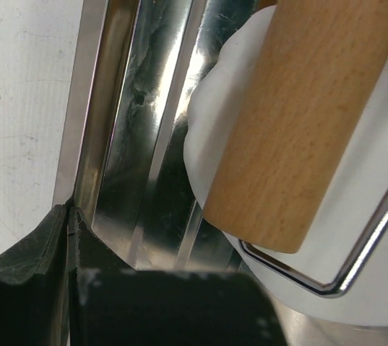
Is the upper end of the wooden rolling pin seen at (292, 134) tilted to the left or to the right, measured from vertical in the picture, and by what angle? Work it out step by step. Ends: upper (347, 0); lower (248, 241)
Result: 22 deg to the right
